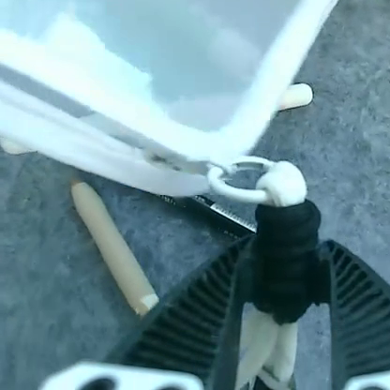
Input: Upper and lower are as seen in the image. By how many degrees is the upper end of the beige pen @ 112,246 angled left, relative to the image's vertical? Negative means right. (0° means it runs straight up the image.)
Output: 29
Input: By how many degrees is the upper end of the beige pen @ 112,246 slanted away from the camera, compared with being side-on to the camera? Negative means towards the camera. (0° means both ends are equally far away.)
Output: 30
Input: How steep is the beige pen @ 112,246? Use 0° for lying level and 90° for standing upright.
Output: 8°
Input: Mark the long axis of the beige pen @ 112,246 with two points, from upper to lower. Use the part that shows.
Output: 75,180 and 149,311
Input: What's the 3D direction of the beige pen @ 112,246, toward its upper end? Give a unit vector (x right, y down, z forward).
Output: x=-0.49, y=-0.72, z=0.50
